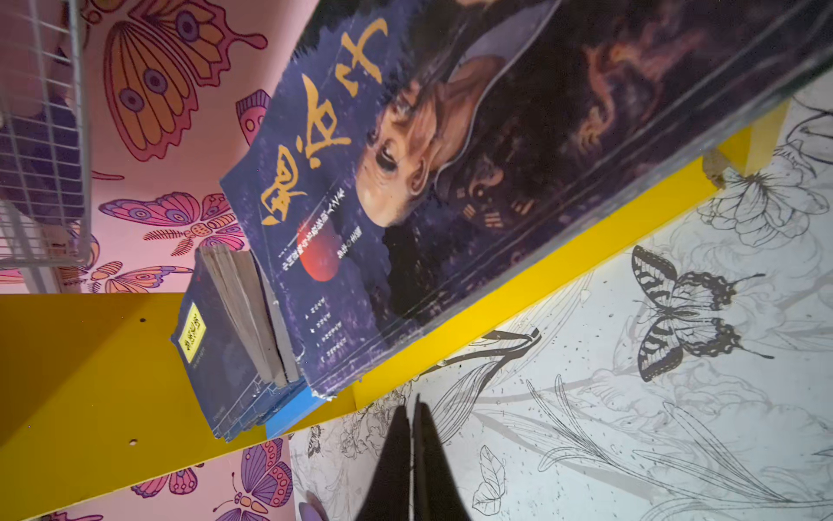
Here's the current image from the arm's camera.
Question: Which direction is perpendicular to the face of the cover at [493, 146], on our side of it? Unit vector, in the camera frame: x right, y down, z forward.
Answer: (-0.63, 0.09, -0.77)

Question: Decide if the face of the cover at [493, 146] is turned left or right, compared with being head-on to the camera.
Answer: left

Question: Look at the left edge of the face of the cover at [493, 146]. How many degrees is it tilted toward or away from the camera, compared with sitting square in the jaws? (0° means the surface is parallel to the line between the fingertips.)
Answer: away by 41 deg

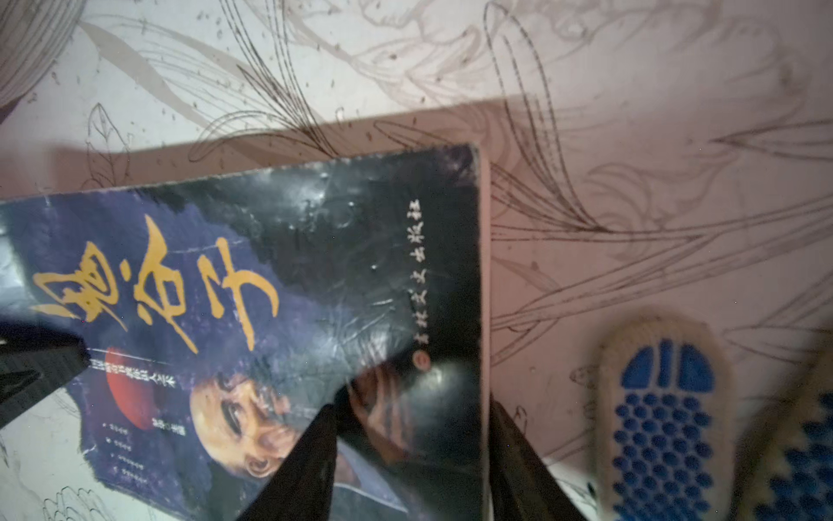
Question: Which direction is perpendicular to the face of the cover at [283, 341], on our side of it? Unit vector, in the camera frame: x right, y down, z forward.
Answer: (-0.28, 0.21, -0.94)

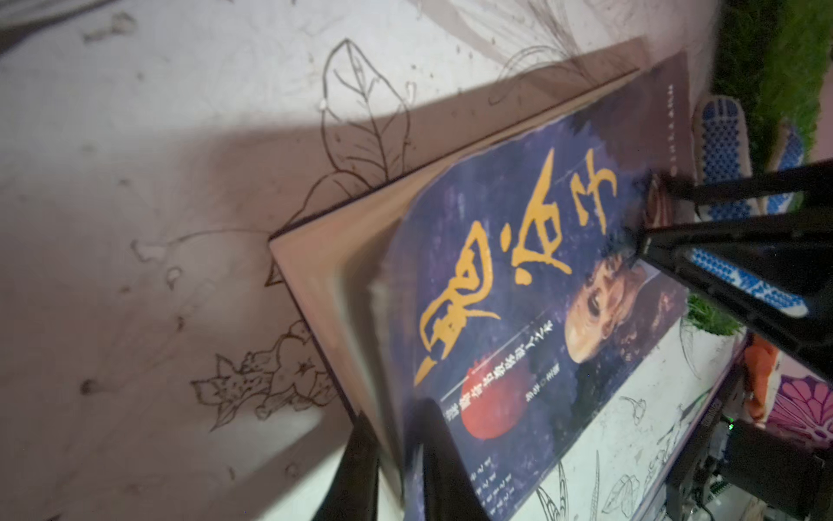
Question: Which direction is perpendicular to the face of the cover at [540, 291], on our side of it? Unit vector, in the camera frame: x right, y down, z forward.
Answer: (0.53, 0.13, -0.84)

